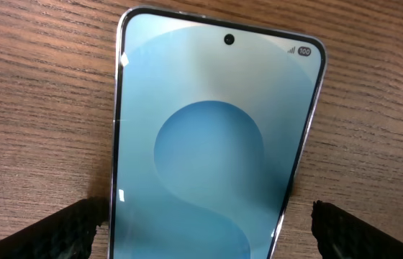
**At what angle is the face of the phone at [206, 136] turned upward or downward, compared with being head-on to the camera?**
Downward by 18 degrees.

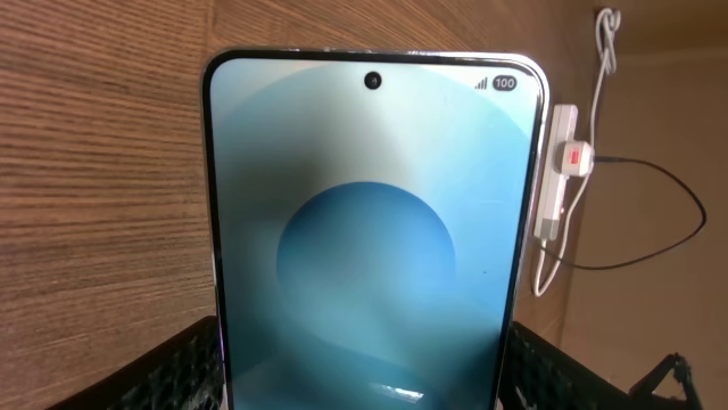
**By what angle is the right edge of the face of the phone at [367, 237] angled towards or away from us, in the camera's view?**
0 degrees.

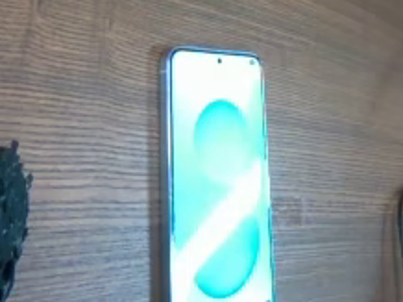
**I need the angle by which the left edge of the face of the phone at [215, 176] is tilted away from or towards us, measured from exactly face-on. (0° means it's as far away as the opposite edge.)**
Towards us by 44 degrees.

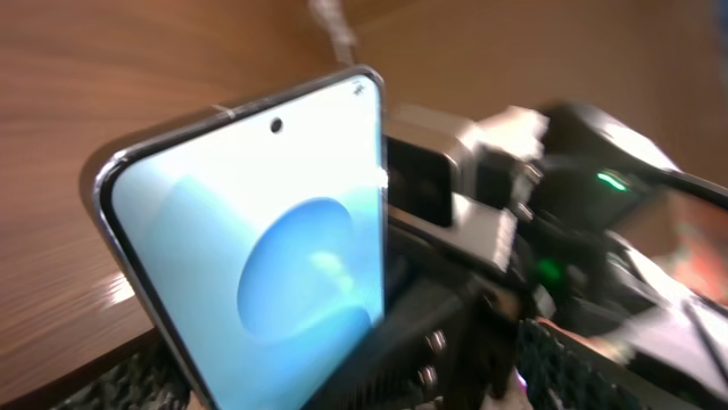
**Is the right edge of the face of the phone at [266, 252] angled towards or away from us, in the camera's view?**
Away from us.

